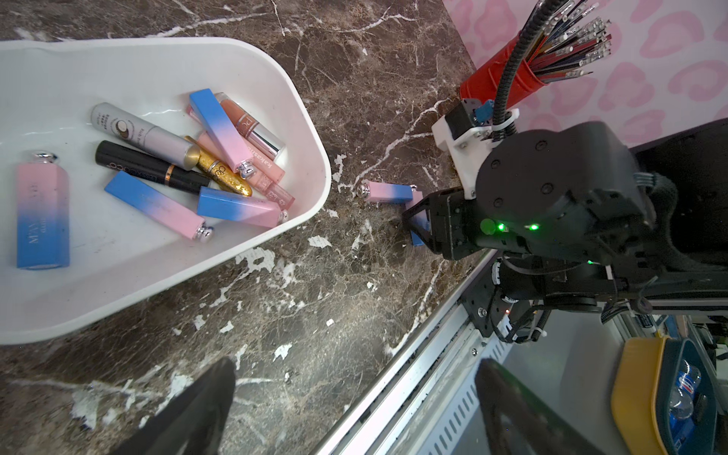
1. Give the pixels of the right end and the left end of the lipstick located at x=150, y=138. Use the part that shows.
x=197, y=161 and x=92, y=110
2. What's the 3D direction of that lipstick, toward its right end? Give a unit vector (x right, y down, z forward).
x=0.89, y=0.41, z=0.21
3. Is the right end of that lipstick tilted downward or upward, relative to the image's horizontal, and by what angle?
Down by 25°
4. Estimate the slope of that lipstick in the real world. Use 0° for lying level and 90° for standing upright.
10°
